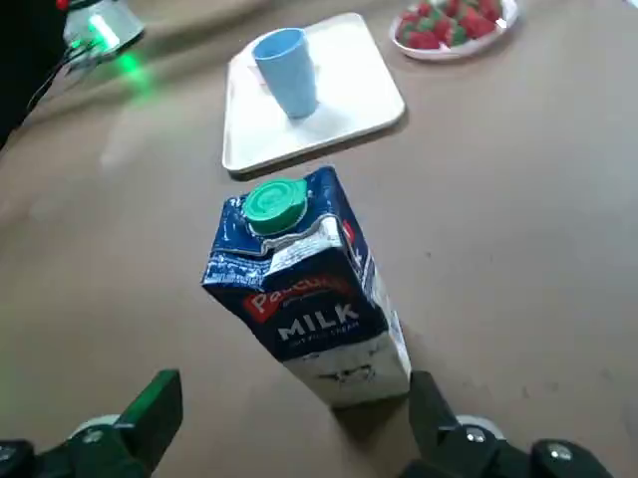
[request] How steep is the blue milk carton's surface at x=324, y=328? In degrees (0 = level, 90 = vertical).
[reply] 89 degrees
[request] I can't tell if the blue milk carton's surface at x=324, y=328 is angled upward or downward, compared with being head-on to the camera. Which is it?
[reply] Down
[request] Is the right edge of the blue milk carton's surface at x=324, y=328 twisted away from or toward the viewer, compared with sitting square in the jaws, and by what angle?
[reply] Away by 8 degrees
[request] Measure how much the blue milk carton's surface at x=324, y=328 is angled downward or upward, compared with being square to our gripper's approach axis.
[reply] Down by 41 degrees
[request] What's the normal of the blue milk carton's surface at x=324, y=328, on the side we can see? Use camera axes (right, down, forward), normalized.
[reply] x=0.14, y=0.73, z=-0.67
